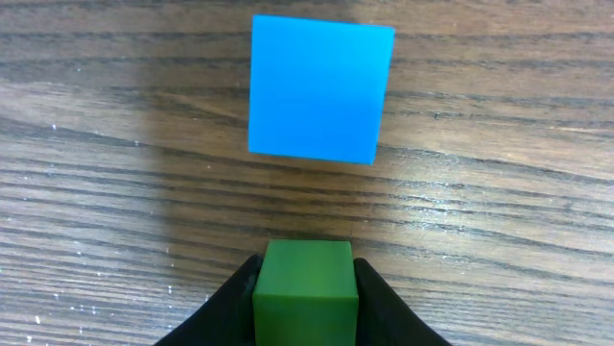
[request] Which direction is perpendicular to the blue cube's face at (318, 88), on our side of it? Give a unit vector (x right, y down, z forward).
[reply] [-0.08, 0.27, -0.96]
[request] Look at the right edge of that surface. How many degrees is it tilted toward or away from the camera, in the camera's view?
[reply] toward by 3 deg
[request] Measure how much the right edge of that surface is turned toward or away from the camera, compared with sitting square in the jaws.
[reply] toward by 4 deg
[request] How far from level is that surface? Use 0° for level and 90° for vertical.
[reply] 3 deg
